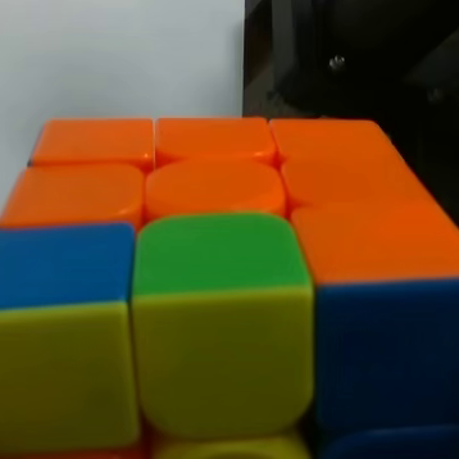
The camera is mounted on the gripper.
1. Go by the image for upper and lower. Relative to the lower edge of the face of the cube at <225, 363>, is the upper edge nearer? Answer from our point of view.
yes
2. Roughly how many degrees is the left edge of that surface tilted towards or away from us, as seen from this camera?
towards by 4°
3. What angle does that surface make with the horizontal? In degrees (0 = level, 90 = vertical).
56°
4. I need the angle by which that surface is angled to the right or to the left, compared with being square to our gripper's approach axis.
right by 1°
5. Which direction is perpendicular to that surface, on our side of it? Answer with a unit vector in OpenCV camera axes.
[0.06, 0.45, -0.89]
